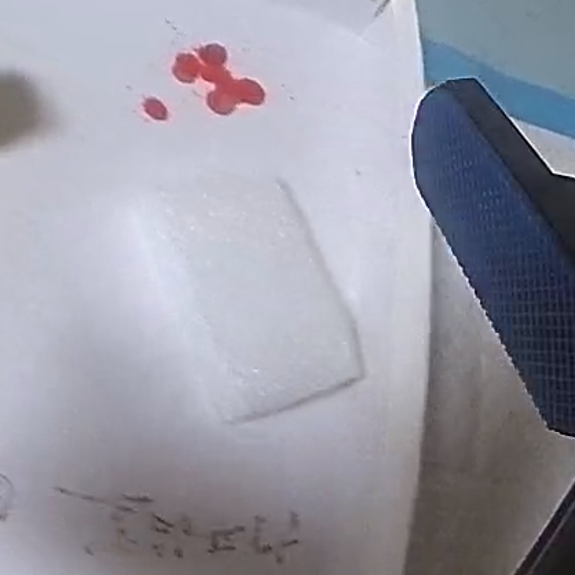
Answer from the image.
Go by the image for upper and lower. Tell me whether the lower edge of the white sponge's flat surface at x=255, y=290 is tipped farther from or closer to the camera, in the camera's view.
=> closer to the camera
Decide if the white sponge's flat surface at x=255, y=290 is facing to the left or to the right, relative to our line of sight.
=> to the right
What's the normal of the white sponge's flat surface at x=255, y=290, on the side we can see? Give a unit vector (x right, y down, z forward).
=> (0.44, -0.40, -0.80)
